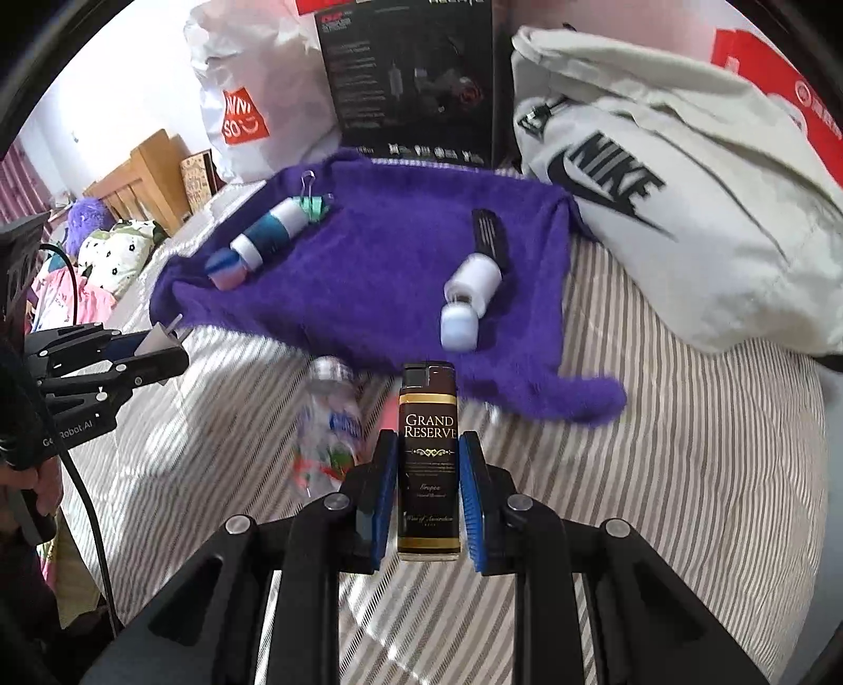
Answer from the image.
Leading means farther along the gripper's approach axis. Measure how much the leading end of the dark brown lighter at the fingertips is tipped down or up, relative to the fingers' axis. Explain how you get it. Ends: upper 429,362; lower 428,561
Axis, lower to upper (right, down, forward): x=0.02, y=-0.88, z=0.48
Fingers: x=0.02, y=-0.21, z=0.98
Result: 49° up.
